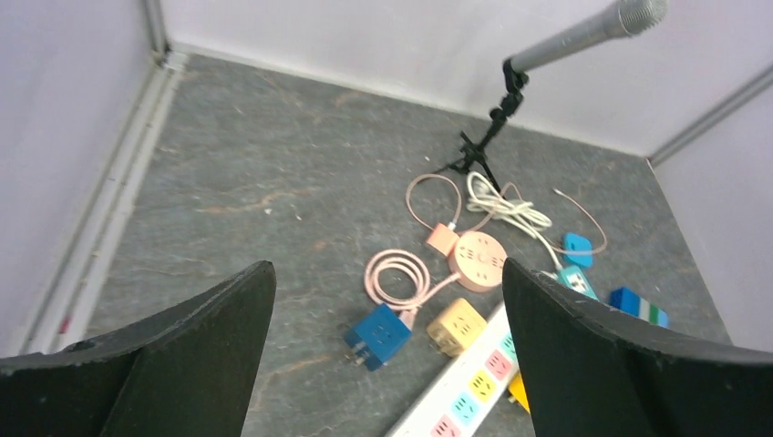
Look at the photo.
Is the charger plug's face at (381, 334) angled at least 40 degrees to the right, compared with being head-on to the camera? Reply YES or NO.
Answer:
NO
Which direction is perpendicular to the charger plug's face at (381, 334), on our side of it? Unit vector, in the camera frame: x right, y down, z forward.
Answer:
x=0.27, y=-0.49, z=-0.83
